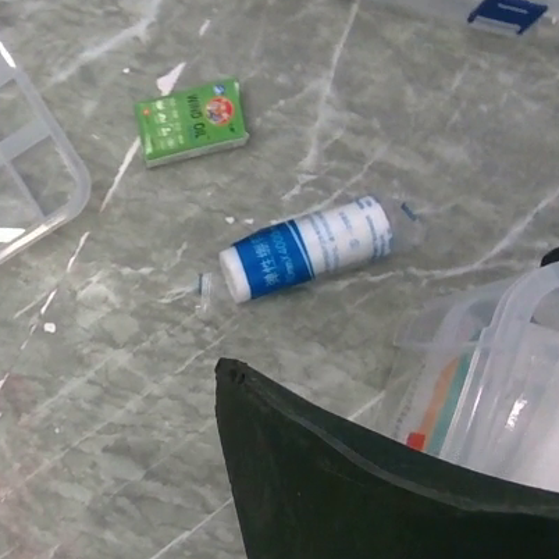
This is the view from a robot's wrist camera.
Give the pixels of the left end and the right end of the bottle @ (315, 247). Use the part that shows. (224, 278) and (418, 212)
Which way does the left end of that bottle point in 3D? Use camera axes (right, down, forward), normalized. x=-0.92, y=0.33, z=-0.22
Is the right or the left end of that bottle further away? the right end
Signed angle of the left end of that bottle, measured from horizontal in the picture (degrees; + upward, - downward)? -19
